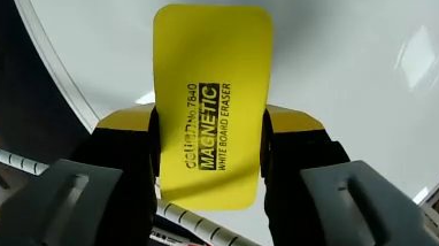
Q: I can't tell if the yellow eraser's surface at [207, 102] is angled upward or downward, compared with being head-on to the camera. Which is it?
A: down
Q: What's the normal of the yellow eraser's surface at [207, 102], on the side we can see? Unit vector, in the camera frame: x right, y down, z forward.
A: x=0.01, y=0.44, z=-0.90
